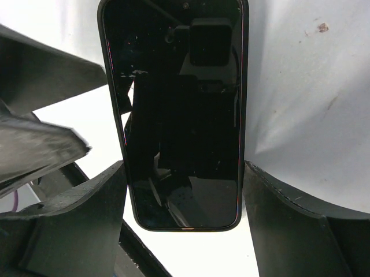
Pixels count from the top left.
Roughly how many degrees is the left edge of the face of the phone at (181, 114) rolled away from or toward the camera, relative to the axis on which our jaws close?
4° away
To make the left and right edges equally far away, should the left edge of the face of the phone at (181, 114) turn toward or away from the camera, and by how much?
turn it 6° toward the camera
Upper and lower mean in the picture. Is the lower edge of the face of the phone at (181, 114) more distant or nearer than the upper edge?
more distant
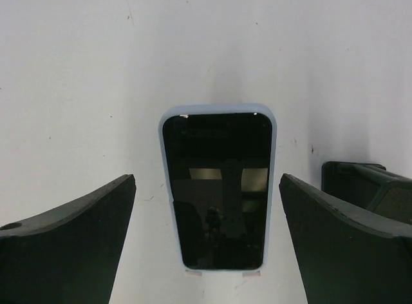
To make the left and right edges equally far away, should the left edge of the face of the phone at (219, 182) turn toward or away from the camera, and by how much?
turn it 3° toward the camera
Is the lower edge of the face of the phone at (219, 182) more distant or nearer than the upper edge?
more distant
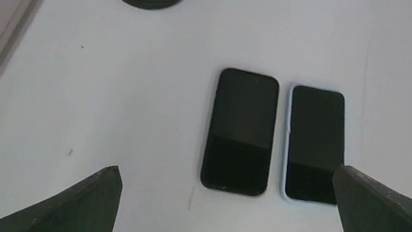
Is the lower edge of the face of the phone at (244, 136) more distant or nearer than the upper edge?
nearer
